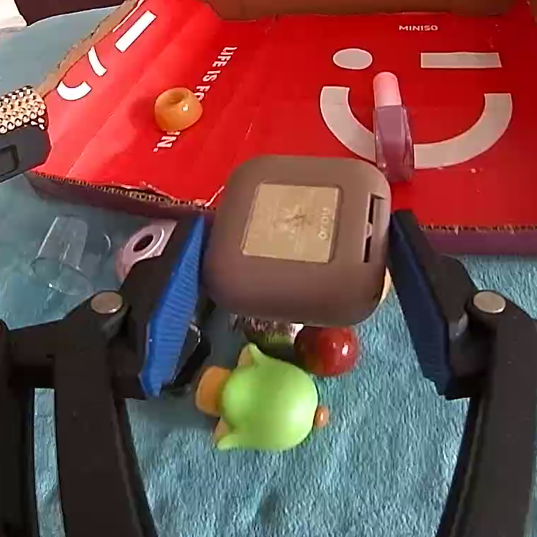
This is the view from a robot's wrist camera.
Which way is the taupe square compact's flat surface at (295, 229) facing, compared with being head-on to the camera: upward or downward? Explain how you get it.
Normal (right, down, forward): [-0.19, -0.31, -0.93]
Result: upward
